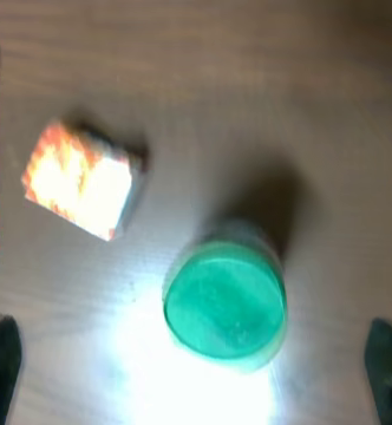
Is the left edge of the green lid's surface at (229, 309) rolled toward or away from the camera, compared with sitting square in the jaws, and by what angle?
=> 7 deg away from the camera
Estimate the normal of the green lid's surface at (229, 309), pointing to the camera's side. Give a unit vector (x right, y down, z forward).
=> (-0.11, 0.06, -0.99)
